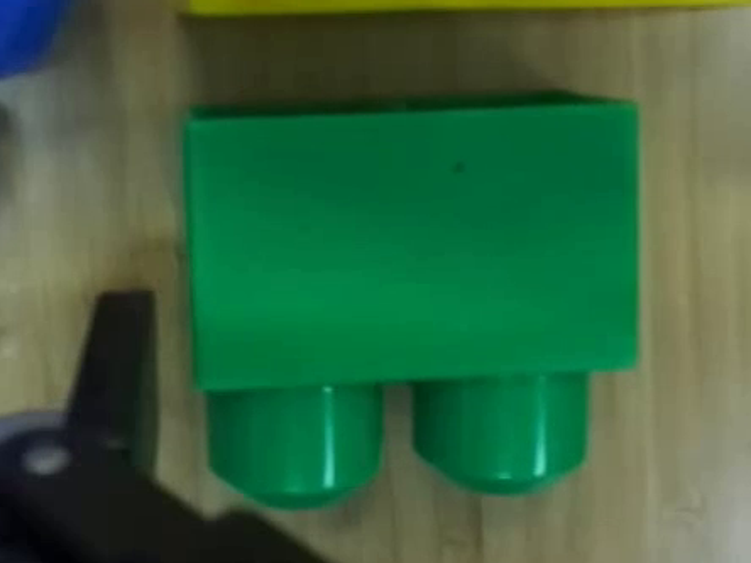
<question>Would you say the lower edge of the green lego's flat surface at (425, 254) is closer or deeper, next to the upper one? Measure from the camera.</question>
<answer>deeper</answer>
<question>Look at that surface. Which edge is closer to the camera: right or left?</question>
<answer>left</answer>
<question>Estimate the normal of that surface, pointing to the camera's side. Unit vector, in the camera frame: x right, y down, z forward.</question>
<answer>(0.16, 0.23, -0.96)</answer>
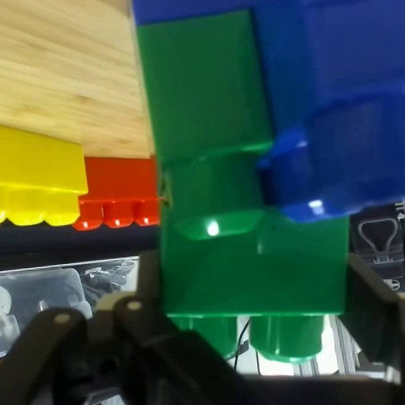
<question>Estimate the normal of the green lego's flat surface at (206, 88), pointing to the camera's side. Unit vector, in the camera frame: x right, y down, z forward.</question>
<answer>(-0.01, -0.04, -1.00)</answer>
